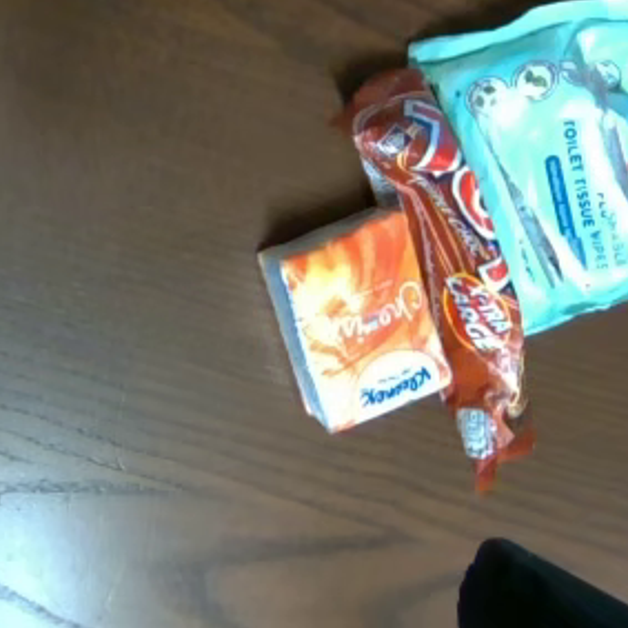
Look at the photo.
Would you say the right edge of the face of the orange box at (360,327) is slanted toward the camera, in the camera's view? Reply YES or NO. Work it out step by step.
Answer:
Normal (right, down, forward): x=0.32, y=0.23, z=-0.92
Result: NO
